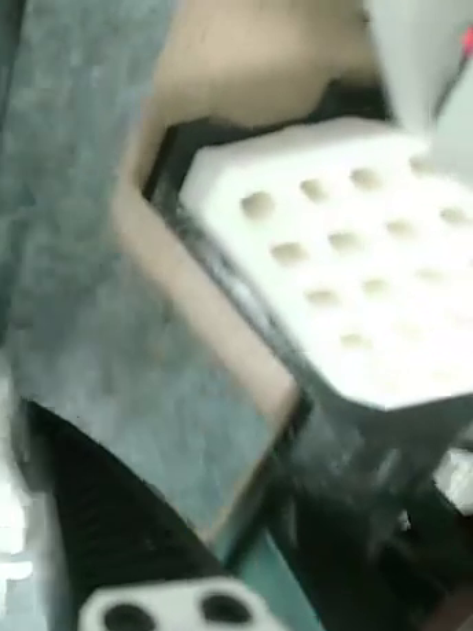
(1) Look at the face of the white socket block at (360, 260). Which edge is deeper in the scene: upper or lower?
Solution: Lower
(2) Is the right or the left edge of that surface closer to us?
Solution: Left
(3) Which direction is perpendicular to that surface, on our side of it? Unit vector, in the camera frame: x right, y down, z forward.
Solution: [0.28, 0.26, -0.92]
